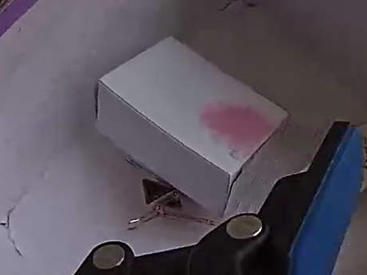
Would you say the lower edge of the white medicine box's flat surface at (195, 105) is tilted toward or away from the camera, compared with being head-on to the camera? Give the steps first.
Normal (right, down, forward): (0.14, -0.71, -0.69)
Result: toward
